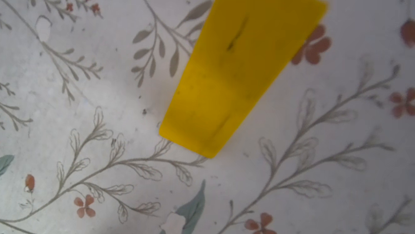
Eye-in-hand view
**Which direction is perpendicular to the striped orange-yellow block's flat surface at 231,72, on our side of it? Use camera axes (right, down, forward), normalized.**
[-0.07, 0.47, -0.88]

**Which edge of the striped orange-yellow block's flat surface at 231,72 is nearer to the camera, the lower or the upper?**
upper

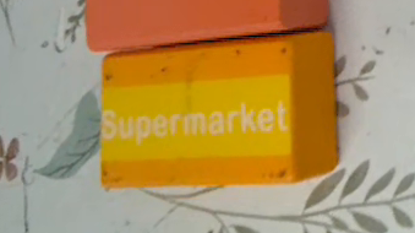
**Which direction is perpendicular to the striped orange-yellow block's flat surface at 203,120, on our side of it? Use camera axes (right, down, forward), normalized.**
[-0.73, 0.11, -0.68]

